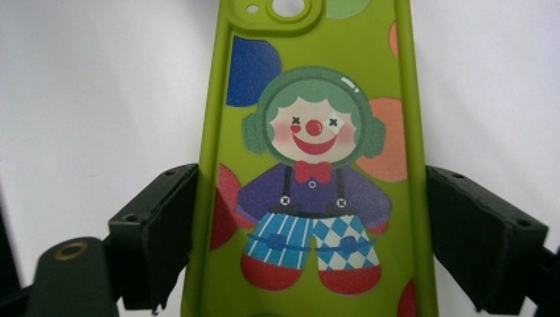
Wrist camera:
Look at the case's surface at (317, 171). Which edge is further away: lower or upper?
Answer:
the upper edge
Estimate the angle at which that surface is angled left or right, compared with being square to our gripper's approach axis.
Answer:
left by 3°
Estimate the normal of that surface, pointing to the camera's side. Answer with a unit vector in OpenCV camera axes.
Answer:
x=-0.03, y=-0.31, z=-0.95
